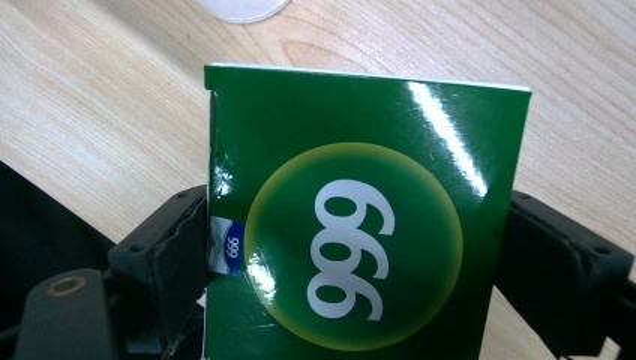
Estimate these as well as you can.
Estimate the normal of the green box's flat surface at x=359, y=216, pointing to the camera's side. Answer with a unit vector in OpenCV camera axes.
x=-0.06, y=0.17, z=-0.98
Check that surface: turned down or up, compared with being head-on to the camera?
Down
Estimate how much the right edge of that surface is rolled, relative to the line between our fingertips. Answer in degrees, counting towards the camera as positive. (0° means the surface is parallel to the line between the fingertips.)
4
